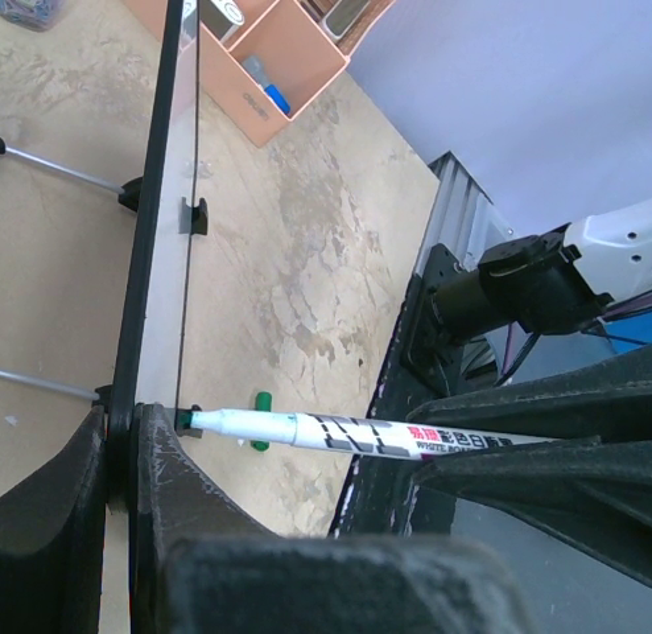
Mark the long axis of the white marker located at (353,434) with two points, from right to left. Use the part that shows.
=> (551,450) and (188,421)
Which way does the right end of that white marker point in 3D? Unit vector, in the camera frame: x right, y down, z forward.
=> (0.96, 0.08, 0.25)
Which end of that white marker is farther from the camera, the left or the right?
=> Right
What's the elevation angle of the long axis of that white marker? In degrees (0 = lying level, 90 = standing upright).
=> 32 degrees
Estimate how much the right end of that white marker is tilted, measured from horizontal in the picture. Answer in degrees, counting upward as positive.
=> -4
